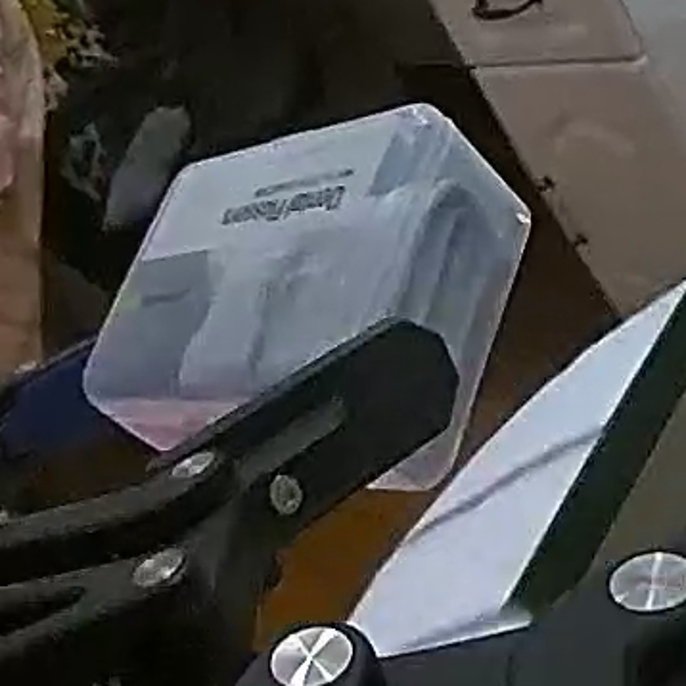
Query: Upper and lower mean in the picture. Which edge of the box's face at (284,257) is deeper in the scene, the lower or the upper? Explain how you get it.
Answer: Normal (right, down, forward): x=-0.71, y=-0.41, z=-0.58
Result: upper
